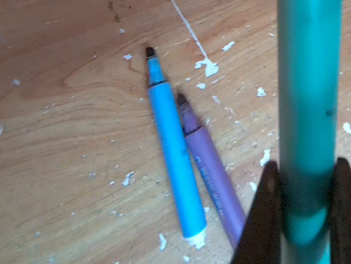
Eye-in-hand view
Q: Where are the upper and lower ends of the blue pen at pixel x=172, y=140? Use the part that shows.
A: x=149, y=46 and x=199, y=248
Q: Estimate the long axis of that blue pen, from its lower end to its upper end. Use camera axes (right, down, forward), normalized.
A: [-0.31, -0.95, -0.06]
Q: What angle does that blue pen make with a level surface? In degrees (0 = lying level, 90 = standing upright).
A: 1°
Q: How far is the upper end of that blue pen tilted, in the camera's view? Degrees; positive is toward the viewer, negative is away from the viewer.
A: 5
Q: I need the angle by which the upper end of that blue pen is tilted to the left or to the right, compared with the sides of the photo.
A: 14° to the left
